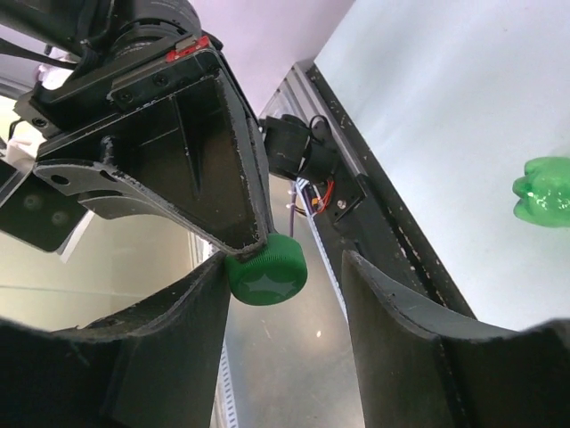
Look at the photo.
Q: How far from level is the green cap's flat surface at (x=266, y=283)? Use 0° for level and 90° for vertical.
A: 77°
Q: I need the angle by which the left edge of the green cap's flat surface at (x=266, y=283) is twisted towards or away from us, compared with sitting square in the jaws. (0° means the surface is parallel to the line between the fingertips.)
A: Towards us by 8°
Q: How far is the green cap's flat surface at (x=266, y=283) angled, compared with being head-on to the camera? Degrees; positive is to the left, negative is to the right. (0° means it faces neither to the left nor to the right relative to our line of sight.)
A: -7
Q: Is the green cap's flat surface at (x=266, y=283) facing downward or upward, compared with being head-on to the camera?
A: Downward
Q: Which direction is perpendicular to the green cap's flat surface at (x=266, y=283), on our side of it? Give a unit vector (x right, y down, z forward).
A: x=0.12, y=0.59, z=-0.80
